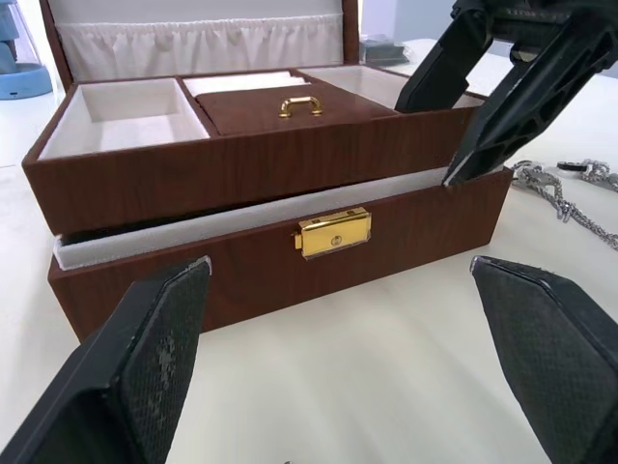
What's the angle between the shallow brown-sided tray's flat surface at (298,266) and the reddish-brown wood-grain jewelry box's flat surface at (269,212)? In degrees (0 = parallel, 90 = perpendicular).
7 degrees.
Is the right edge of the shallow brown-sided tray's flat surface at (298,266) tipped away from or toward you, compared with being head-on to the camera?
Away from me.
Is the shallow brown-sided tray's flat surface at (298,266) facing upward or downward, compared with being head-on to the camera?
Downward.
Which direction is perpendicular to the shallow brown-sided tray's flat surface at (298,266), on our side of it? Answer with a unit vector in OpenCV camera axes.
x=0.38, y=0.52, z=-0.76
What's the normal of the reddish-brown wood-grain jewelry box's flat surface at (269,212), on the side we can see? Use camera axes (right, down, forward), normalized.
x=0.38, y=0.42, z=-0.83
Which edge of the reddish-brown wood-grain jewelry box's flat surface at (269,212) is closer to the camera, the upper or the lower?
The upper edge.
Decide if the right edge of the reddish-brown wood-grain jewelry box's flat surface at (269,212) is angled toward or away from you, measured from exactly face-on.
Away from me.
